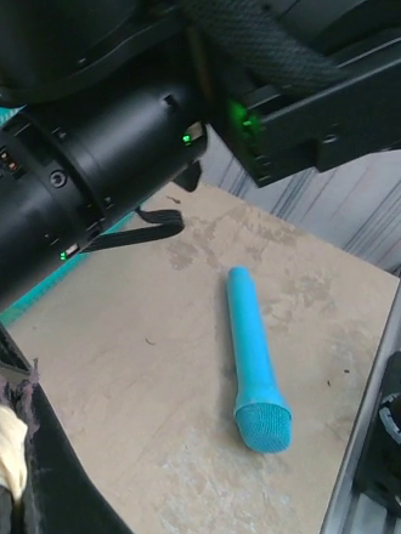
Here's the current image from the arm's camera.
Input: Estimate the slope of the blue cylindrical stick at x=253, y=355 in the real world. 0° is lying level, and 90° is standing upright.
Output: 5 degrees
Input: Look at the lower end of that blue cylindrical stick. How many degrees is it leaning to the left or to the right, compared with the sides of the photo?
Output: right by 10 degrees
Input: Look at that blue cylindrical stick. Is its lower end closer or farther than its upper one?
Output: closer
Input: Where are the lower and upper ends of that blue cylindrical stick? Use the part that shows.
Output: x=270, y=452 and x=237, y=267
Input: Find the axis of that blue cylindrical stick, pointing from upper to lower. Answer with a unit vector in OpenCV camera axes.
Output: x=0.05, y=0.64, z=-0.77
